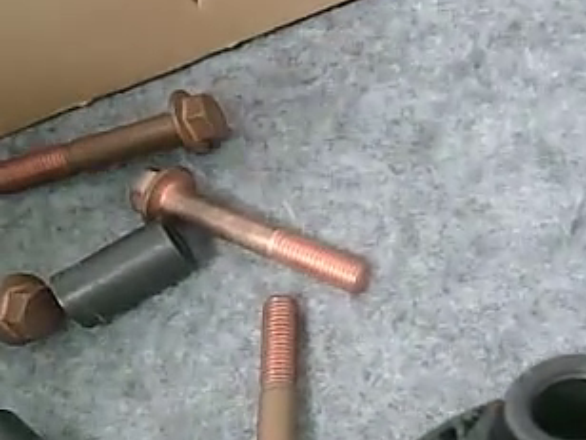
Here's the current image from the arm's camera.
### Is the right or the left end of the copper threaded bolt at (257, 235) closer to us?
the right end

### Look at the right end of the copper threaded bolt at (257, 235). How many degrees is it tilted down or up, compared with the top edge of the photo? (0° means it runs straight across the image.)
24 degrees down

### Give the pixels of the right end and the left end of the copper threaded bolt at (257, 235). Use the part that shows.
(368, 283) and (136, 181)

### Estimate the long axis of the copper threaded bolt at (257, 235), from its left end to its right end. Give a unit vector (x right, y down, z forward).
[0.81, 0.36, -0.47]

